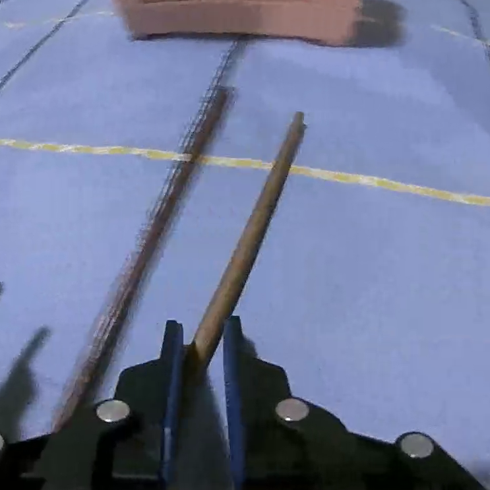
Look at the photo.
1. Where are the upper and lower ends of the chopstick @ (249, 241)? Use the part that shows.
(303, 113) and (192, 367)
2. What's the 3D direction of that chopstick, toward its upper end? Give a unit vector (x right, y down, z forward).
(0.35, -0.80, 0.49)
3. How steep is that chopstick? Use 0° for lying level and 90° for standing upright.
2°
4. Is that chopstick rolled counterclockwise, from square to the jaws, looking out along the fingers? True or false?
false
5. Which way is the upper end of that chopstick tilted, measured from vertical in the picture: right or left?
right
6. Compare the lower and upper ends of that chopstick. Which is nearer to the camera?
the lower end
